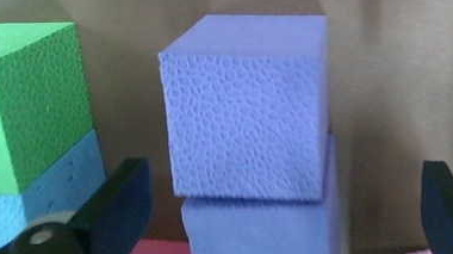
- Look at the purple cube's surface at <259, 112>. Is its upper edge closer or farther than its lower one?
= closer
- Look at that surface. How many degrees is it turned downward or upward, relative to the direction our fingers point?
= downward by 9°
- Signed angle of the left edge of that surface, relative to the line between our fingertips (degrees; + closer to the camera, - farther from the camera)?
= -3
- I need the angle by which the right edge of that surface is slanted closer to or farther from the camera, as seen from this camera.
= closer to the camera by 11°
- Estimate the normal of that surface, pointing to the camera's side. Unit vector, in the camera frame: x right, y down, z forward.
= [-0.23, 0.47, -0.86]
